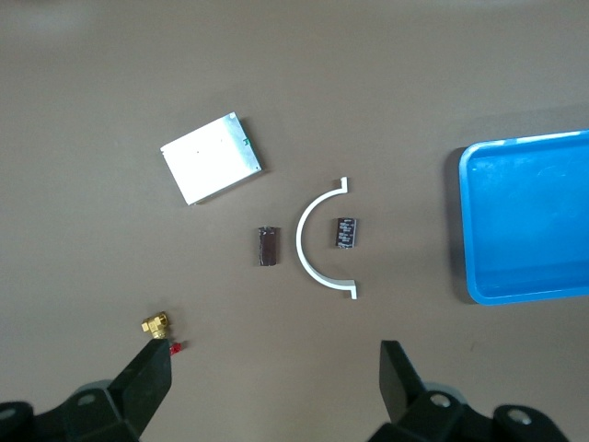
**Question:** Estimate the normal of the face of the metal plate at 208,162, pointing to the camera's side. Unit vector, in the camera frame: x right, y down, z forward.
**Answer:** [-0.01, 0.09, -1.00]

